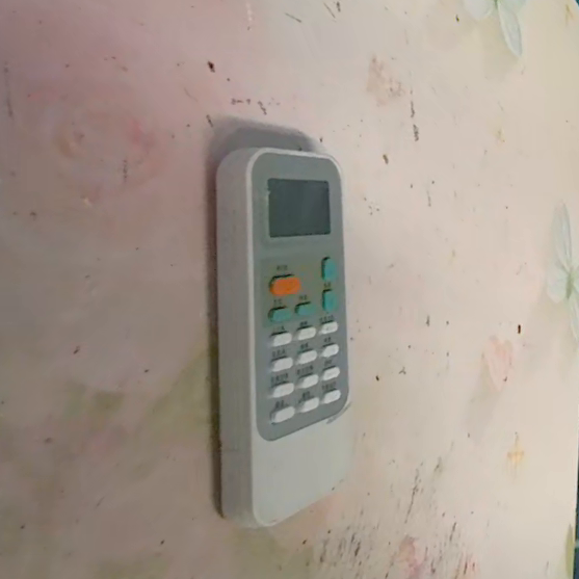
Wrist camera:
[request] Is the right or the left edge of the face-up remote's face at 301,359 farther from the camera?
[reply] the right edge
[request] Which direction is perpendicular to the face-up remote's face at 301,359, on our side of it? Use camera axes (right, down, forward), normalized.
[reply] [0.79, -0.04, -0.61]
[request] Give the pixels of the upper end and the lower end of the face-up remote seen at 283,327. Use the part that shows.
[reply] 280,147 and 287,519
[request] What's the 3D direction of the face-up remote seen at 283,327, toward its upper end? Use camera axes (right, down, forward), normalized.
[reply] [-0.07, -1.00, -0.03]
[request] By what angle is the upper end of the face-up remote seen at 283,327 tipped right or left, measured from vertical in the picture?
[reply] left by 1 degree
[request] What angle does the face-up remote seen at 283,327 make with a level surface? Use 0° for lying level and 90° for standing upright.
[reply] 1 degree
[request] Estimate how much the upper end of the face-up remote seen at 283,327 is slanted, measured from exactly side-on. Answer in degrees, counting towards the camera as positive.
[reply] 4
